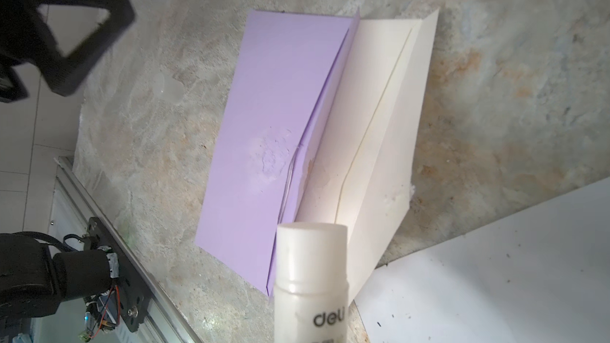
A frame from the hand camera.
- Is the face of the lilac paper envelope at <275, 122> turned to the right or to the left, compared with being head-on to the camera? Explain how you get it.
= Normal (right, down, forward): (-0.44, -0.12, -0.89)
Result: Left
